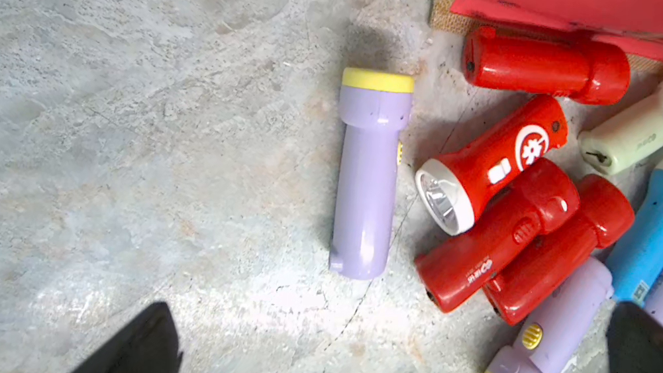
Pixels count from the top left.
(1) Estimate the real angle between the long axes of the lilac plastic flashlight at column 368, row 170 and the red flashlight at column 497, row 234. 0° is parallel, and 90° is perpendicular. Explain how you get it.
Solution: Ends: upper column 380, row 71; lower column 354, row 278
Axis, lower to upper (right, down, forward): (0.10, -0.93, -0.36)
Other ends: right column 567, row 175; left column 427, row 292
Other axis, left to right: (0.84, -0.55, -0.02)
Result: 53°
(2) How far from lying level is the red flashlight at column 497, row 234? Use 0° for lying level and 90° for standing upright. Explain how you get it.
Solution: Ends: right column 567, row 175; left column 427, row 292
Axis, left to right (right, down, forward): (0.84, -0.55, -0.02)
Up: (0.22, 0.24, -0.95)
Result: 4°
